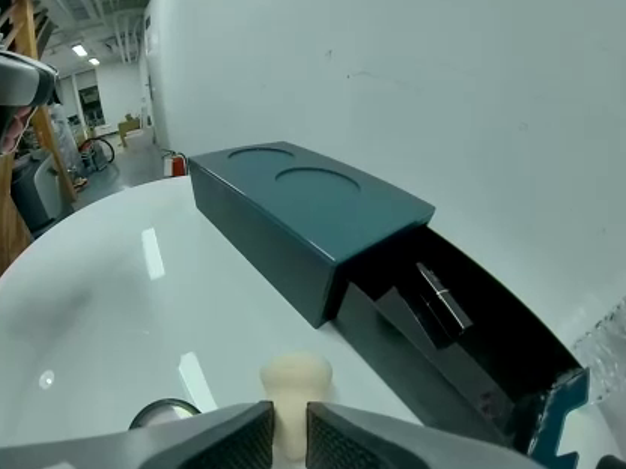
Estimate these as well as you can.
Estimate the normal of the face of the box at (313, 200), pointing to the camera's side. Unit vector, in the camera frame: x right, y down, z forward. (0.12, -0.82, -0.56)
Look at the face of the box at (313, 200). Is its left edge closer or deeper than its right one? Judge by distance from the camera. Closer.
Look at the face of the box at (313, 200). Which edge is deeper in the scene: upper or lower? Upper.
